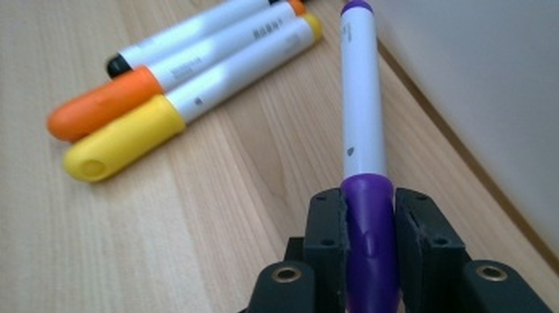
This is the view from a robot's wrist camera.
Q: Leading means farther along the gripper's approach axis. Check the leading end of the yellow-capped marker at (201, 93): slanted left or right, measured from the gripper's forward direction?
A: Right
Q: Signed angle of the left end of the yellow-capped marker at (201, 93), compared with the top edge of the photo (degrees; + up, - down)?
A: -31
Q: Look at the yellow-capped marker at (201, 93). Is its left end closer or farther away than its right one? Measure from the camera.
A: Closer
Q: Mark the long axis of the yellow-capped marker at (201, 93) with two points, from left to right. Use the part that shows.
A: (69, 173) and (319, 23)
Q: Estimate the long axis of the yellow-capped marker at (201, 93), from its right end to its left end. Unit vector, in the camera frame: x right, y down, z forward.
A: [-0.75, 0.58, -0.32]
